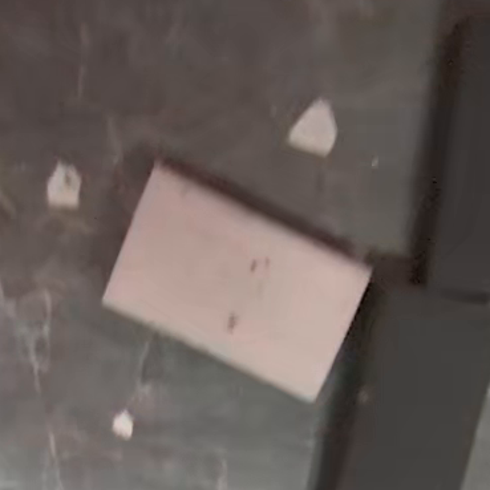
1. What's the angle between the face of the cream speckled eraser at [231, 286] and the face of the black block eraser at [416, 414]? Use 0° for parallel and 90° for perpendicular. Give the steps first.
Normal (right, down, forward): (0.13, -0.06, -0.99)
Other normal: (0.14, -0.06, -0.99)
Result: 0°
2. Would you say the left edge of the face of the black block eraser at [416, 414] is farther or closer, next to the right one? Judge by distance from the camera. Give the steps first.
Normal (right, down, forward): (0.14, -0.06, -0.99)
Result: closer
